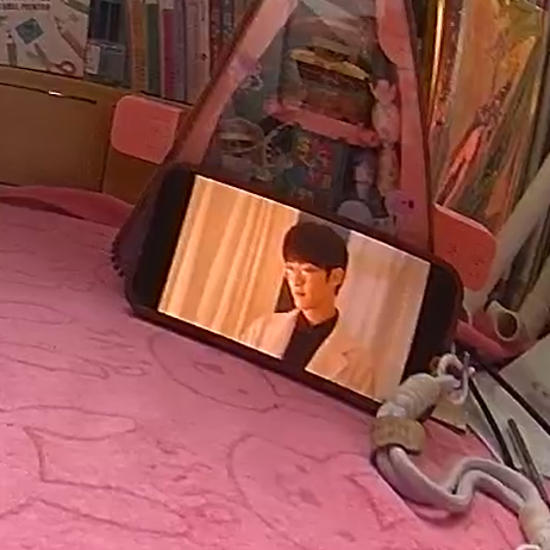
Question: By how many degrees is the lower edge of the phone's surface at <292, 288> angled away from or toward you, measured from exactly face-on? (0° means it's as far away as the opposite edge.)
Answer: 13° toward

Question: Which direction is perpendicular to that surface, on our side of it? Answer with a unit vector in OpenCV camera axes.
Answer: [0.03, -0.23, -0.97]

